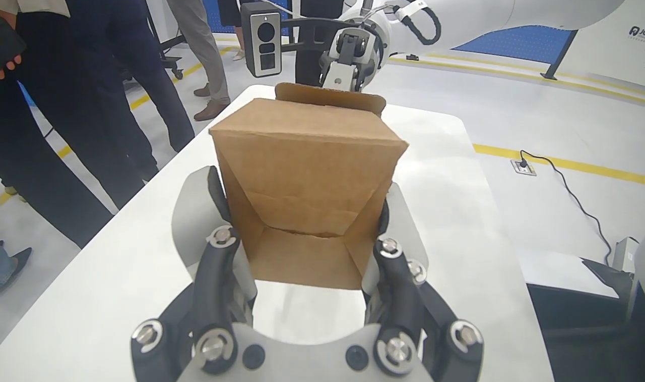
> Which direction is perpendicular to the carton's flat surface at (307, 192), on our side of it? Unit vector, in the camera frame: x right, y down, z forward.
(0.00, 0.60, -0.80)
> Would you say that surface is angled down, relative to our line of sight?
yep
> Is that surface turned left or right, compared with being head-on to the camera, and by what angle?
left by 3°
